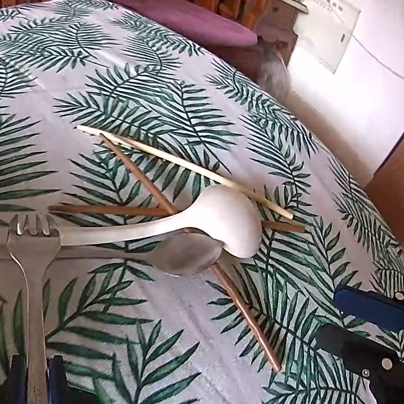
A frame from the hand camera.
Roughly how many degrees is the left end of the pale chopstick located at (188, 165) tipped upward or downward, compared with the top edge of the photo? Up by 23°
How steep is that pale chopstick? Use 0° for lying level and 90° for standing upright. 1°
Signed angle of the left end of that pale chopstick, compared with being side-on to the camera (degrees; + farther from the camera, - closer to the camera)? -4
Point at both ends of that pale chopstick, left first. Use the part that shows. (76, 126) and (293, 217)
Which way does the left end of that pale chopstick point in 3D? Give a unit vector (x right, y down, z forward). [-0.92, -0.38, -0.13]
